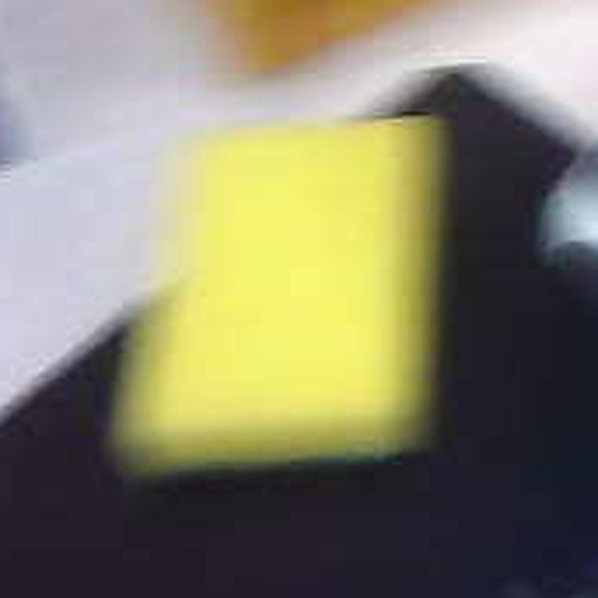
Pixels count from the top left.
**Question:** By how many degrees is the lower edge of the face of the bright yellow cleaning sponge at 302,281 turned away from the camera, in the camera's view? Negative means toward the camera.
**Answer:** -31

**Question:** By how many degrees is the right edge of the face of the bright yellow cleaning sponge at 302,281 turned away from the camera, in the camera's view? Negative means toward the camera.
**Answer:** -8

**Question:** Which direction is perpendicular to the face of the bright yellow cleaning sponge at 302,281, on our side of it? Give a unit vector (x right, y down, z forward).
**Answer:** x=-0.12, y=-0.50, z=-0.86

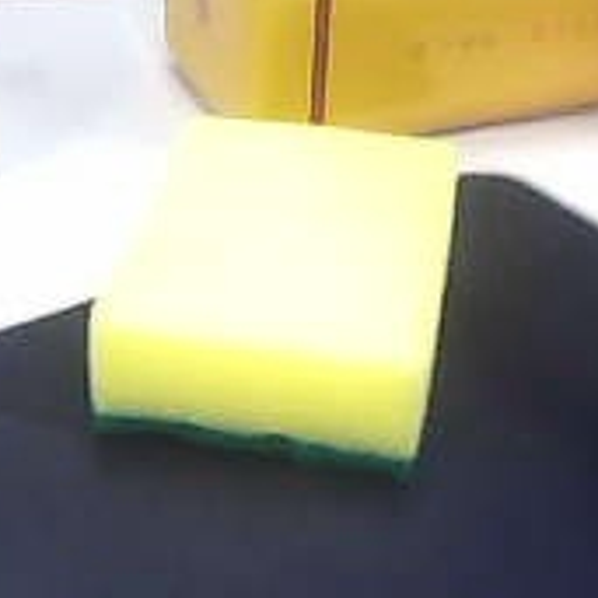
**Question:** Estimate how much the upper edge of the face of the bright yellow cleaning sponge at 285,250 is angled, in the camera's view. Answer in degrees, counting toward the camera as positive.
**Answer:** -58

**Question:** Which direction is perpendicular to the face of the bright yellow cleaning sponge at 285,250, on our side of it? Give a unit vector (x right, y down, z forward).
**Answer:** x=0.05, y=-0.83, z=-0.56

